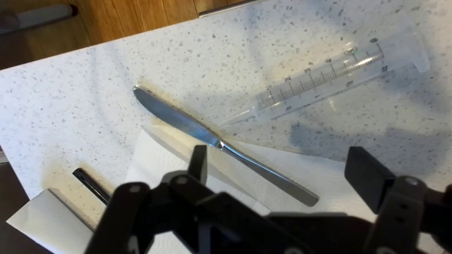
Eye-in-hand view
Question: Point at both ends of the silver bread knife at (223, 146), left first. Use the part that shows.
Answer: (130, 91) and (316, 202)

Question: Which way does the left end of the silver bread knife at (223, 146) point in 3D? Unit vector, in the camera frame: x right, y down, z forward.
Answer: [-0.86, -0.52, -0.02]

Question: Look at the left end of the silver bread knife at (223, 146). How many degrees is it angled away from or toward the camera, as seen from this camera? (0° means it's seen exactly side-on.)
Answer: Toward by 4°.

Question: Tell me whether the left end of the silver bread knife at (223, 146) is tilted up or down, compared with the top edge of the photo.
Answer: Up.

